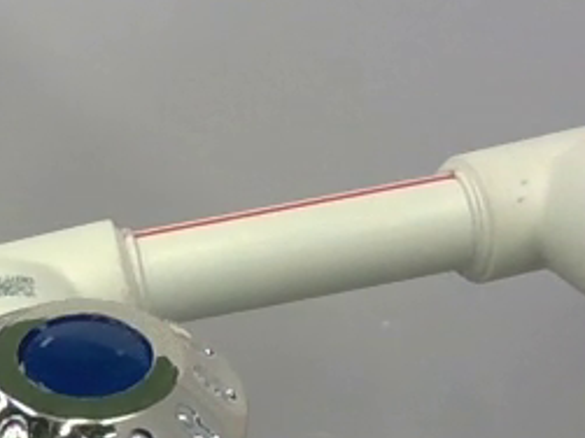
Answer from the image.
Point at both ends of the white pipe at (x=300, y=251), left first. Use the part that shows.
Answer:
(x=141, y=285) and (x=472, y=215)
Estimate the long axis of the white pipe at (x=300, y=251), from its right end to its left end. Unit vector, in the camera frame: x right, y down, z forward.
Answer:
x=-0.94, y=0.19, z=-0.27
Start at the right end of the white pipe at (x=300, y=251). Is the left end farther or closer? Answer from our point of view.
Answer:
closer
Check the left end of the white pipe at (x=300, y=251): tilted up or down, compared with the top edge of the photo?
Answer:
down
